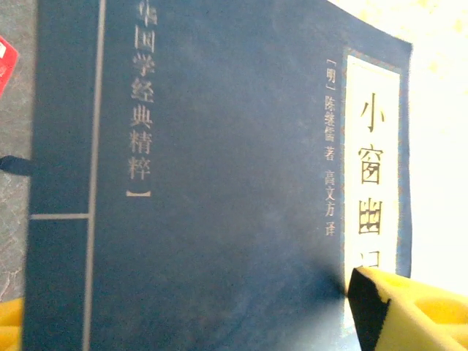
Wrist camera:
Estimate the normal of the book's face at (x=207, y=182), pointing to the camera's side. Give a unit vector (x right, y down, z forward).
x=0.51, y=-0.02, z=-0.86
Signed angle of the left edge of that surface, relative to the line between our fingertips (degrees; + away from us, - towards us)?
-32
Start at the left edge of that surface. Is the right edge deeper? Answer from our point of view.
Yes.
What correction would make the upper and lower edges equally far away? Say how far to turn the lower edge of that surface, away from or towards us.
0 deg.
